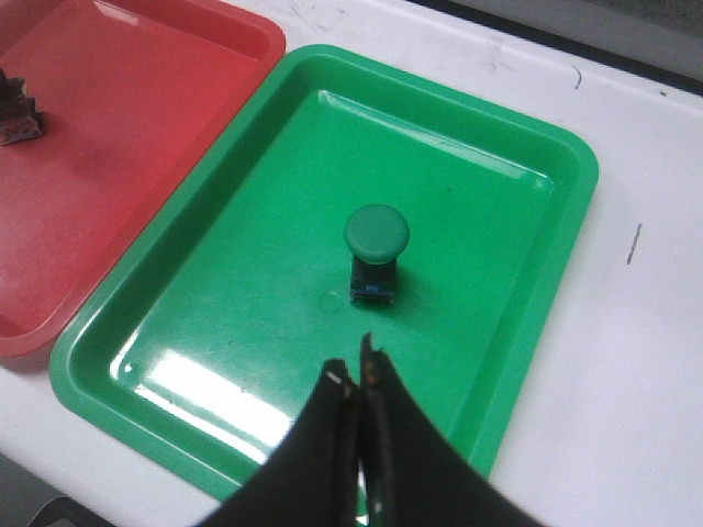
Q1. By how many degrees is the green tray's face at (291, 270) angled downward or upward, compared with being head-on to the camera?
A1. 26 deg upward

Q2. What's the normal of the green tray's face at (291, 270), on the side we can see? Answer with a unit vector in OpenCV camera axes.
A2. x=0.00, y=-0.45, z=-0.89

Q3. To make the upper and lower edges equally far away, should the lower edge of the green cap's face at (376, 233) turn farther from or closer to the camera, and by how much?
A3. Turn it 30 deg farther from the camera

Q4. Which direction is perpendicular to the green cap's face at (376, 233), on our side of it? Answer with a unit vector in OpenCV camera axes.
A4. x=-0.02, y=-0.45, z=-0.89

